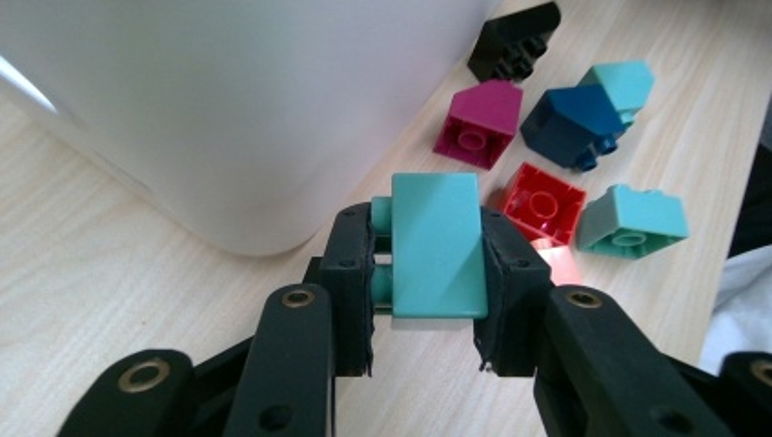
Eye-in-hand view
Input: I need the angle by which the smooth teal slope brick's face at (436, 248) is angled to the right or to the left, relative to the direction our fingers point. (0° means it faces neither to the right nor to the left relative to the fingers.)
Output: 5 deg left.
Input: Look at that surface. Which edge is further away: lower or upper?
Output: Upper.
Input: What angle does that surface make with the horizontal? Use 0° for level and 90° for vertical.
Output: 10 deg.
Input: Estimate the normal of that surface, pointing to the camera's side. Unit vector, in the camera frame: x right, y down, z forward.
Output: [-0.06, -0.38, -0.92]
